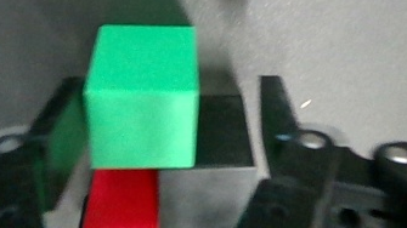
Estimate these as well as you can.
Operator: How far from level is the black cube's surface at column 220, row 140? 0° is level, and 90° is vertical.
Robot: 84 degrees.
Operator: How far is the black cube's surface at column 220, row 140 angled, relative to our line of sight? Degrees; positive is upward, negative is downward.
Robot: 49
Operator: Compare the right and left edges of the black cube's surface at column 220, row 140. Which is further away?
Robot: Right.
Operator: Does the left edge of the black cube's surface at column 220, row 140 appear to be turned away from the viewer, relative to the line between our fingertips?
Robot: Nope.
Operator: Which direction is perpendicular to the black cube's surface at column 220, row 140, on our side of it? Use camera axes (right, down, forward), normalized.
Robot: (0.18, -0.77, -0.62)
